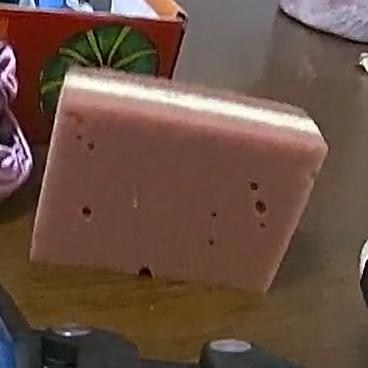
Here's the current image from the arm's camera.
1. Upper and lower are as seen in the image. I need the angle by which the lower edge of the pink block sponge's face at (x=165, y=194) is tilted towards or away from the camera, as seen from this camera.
Away by 32°
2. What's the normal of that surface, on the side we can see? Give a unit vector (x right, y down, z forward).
x=0.14, y=0.52, z=-0.85
